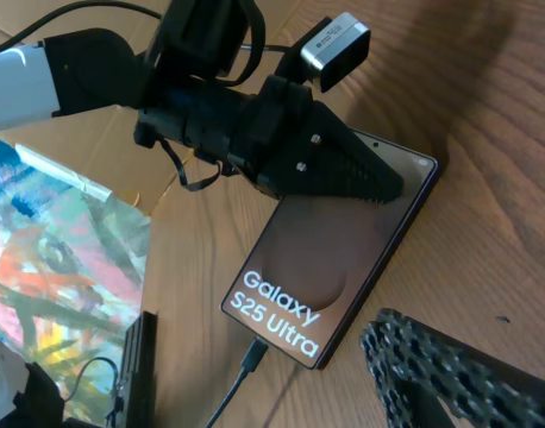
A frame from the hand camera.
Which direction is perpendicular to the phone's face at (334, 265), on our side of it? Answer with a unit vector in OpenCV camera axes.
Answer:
[-0.11, -0.07, -0.99]
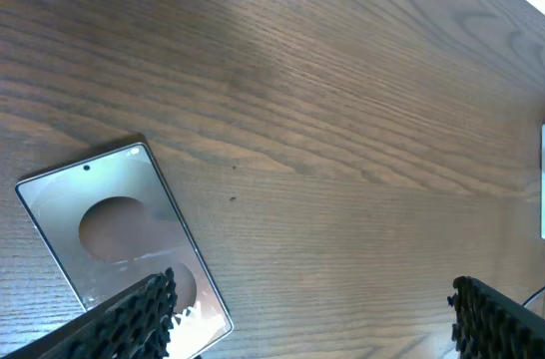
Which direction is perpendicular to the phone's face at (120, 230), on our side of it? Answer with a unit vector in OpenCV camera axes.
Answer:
[0.39, -0.03, -0.92]
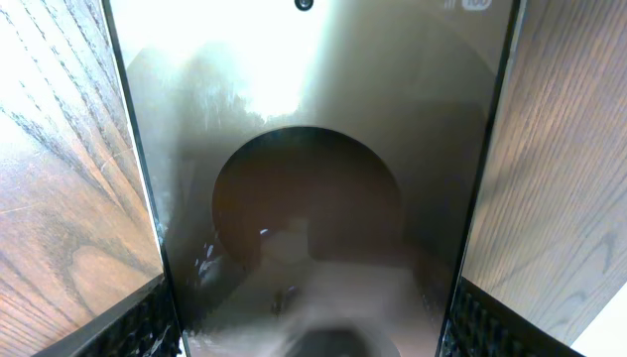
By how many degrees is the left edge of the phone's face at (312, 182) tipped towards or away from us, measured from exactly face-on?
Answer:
4° away
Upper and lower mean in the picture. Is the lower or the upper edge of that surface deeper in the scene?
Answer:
lower
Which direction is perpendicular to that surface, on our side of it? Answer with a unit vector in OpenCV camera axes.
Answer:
[-0.05, 0.35, -0.93]
